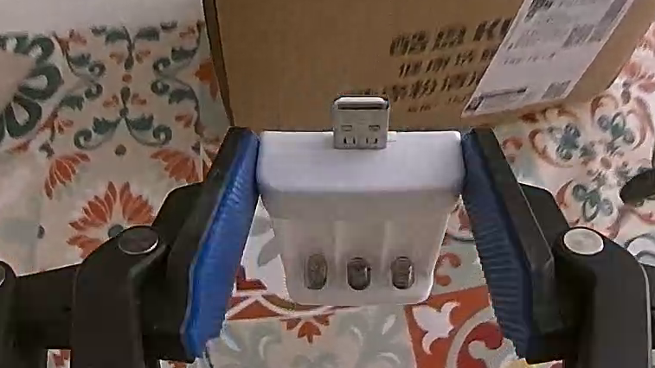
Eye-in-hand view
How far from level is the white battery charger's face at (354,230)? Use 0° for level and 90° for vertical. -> 76°
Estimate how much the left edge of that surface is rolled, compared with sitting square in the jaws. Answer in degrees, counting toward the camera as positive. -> 1
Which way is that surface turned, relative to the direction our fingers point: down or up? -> Down
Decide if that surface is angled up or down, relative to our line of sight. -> Down
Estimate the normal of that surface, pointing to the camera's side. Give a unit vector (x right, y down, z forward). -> x=-0.01, y=0.78, z=-0.62
